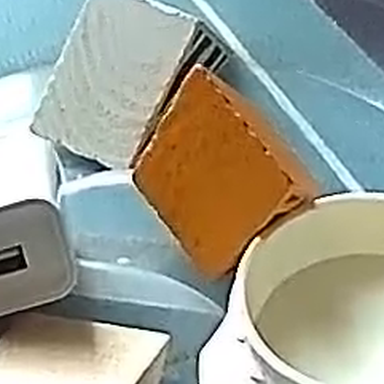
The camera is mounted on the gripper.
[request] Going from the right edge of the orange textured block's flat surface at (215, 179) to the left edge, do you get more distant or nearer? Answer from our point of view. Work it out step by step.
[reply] Normal (right, down, forward): x=-0.72, y=0.38, z=-0.58
Result: More distant.
